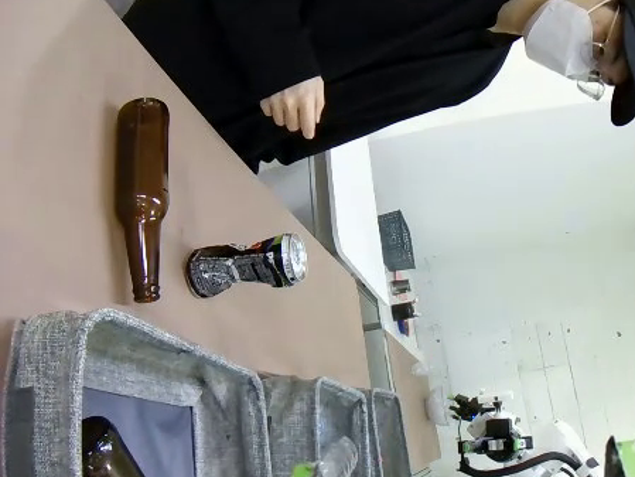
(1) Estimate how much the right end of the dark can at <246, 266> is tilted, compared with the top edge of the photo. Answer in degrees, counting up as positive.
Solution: 6
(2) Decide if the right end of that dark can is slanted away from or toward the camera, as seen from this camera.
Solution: toward
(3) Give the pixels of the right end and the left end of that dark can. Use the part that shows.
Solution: <306, 259> and <185, 273>
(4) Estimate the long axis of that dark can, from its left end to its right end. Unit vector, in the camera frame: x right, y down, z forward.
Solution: x=0.96, y=-0.09, z=-0.28
